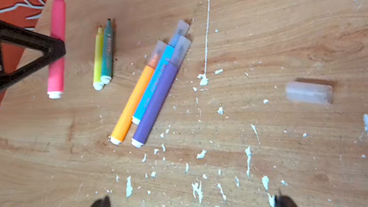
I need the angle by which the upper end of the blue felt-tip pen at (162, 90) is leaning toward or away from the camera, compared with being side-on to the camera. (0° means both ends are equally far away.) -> Away by 4 degrees.
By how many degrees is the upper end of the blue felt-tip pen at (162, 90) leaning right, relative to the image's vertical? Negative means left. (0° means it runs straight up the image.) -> 25
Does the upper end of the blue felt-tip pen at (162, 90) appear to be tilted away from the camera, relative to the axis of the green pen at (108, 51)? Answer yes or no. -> No.
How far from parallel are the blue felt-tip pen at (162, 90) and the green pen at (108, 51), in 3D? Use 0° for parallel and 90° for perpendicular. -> 41 degrees.
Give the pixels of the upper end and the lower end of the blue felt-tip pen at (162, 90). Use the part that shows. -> (186, 37) and (136, 147)
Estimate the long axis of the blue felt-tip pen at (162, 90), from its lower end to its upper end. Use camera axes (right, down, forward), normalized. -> (0.43, -0.90, 0.07)
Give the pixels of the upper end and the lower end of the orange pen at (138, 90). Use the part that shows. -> (162, 41) and (113, 143)
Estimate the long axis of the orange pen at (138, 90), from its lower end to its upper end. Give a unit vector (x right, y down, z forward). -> (0.42, -0.90, 0.05)
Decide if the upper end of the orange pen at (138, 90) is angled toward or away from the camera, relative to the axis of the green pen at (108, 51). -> Toward.
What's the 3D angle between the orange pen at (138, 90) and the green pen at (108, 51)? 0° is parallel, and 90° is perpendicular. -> 42 degrees.
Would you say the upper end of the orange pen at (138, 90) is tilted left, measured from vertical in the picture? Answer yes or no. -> No.
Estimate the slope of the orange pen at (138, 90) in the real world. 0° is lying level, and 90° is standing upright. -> 0 degrees.
